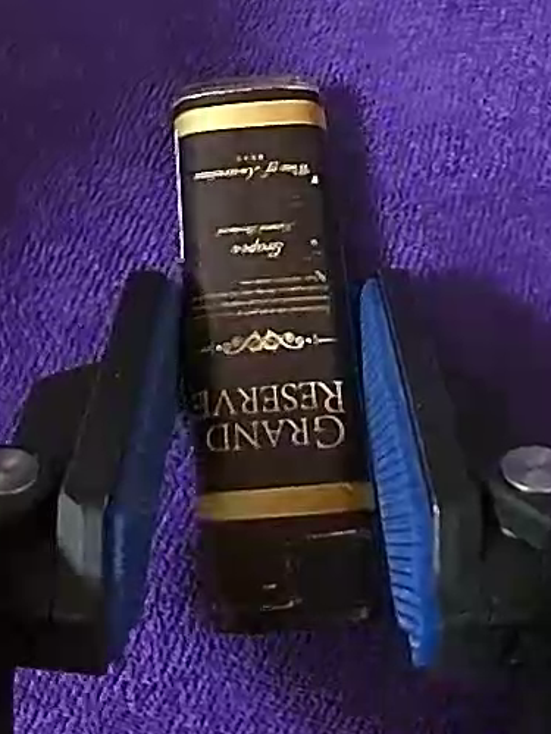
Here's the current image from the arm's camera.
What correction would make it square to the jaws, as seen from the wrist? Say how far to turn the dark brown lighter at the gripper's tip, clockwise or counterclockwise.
Turn it 7 deg CW
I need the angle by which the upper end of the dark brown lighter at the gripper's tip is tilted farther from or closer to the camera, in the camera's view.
11 deg farther
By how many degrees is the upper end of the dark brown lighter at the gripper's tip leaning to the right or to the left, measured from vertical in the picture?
5 deg left
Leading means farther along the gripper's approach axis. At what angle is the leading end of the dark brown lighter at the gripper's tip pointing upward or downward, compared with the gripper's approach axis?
47 deg up
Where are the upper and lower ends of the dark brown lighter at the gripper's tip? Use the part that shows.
x=247, y=80 and x=295, y=628
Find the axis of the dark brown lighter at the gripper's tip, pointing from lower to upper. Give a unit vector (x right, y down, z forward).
(-0.09, -0.98, 0.17)
